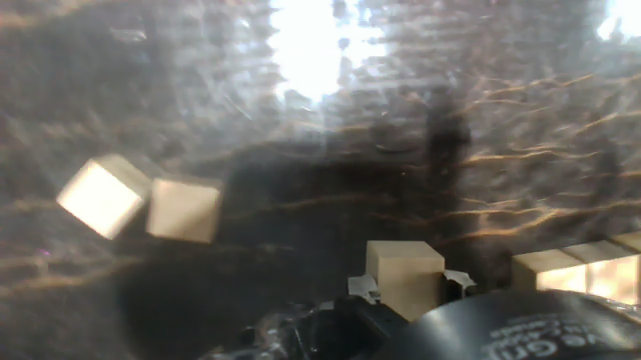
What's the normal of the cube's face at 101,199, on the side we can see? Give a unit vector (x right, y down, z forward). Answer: (0.07, 0.16, -0.98)
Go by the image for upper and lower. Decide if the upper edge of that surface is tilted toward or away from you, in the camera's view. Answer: Toward.
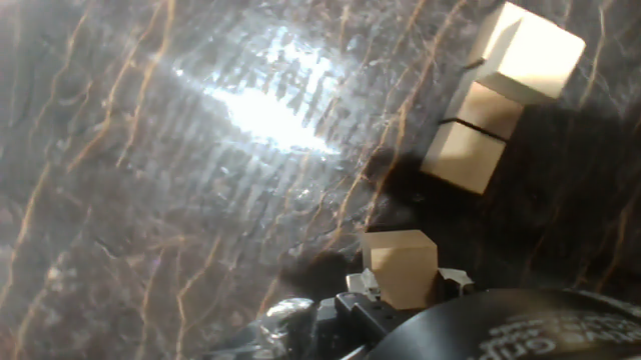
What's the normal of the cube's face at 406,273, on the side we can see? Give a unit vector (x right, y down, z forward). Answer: (0.04, -0.05, -1.00)
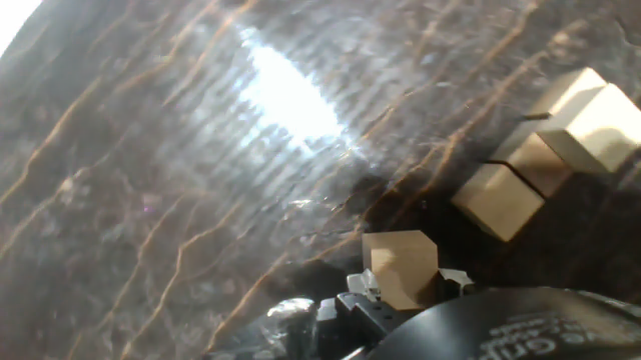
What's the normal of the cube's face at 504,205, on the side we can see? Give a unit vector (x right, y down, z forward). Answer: (-0.04, 0.04, -1.00)
